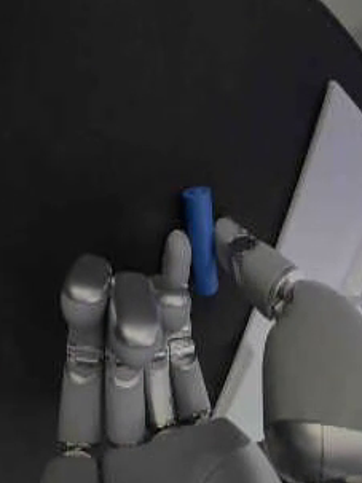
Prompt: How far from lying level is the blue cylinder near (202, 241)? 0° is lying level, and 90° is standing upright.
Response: 0°.

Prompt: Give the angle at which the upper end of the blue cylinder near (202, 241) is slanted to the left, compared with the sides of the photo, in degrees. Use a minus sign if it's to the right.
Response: 7

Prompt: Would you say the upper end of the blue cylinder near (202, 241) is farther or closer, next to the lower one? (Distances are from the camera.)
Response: Closer.

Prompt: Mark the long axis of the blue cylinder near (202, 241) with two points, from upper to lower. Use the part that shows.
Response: (195, 187) and (209, 295)

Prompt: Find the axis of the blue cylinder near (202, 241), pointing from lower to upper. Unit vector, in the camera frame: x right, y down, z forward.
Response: x=-0.19, y=-0.88, z=-0.43

